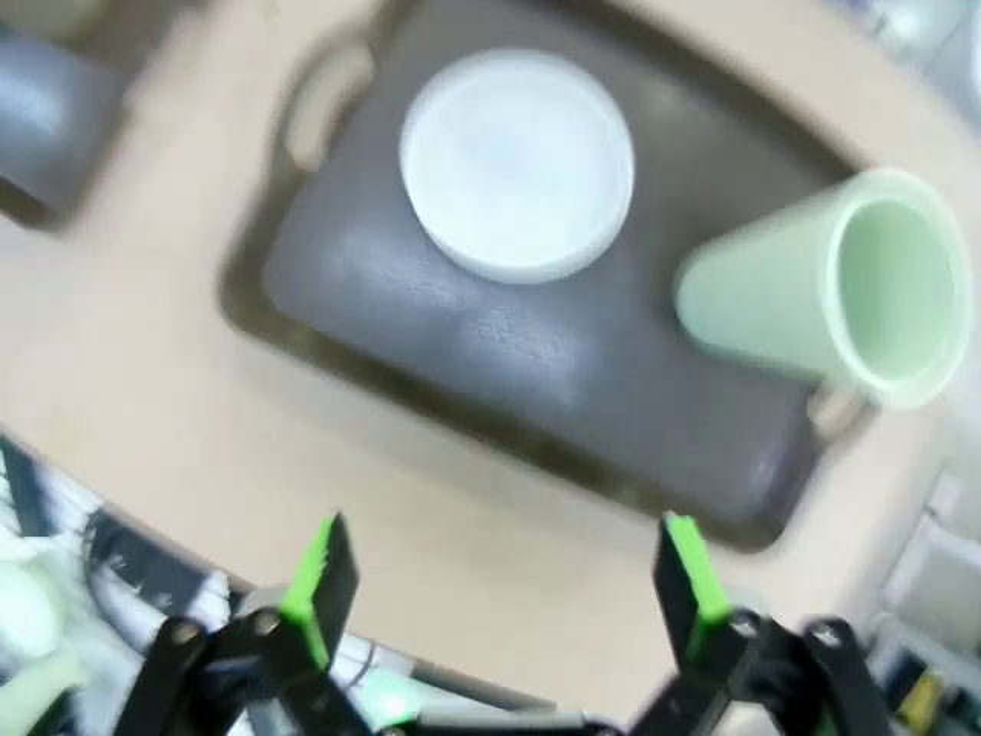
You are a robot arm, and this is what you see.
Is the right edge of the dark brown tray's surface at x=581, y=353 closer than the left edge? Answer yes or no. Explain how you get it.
Normal (right, down, forward): x=0.08, y=0.07, z=-0.99
Result: no

